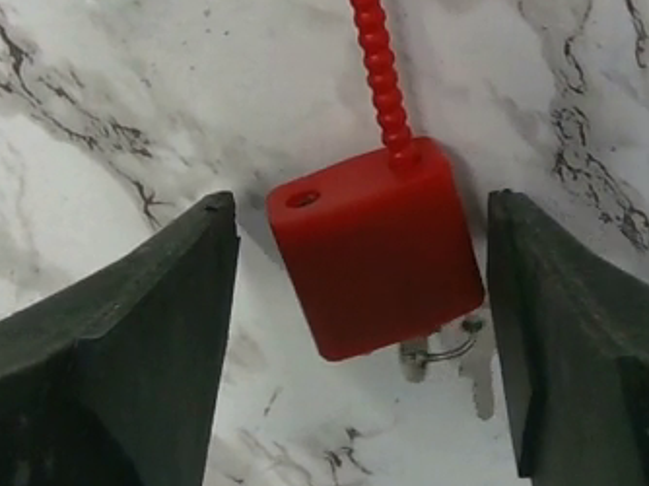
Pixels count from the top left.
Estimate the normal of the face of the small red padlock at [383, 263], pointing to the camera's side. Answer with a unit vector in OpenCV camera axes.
(0.05, 0.44, -0.90)

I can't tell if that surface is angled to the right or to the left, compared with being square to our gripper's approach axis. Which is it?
right

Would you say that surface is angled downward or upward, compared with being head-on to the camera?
down

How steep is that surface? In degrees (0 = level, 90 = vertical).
15 degrees

